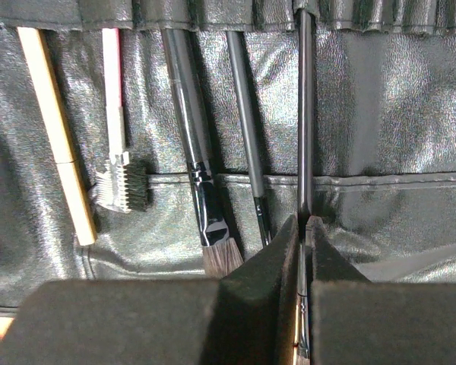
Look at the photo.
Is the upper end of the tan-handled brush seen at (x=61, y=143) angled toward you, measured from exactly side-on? yes
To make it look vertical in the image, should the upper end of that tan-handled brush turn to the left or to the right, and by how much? turn it right by 16°
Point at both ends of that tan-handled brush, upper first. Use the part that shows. (x=28, y=28) and (x=89, y=244)
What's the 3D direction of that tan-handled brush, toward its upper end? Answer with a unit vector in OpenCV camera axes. x=-0.10, y=-0.95, z=-0.31
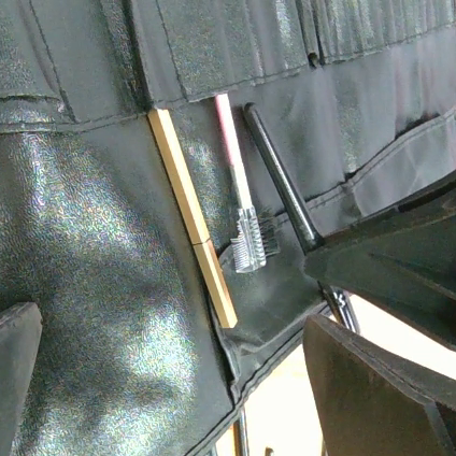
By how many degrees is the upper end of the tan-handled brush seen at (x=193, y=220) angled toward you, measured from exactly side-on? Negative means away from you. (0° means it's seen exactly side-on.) 12
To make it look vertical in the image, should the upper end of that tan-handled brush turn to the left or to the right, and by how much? turn it right by 19°
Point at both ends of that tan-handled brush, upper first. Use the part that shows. (x=155, y=109) and (x=230, y=327)
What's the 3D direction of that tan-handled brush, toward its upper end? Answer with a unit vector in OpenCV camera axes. x=-0.30, y=-0.93, z=-0.23
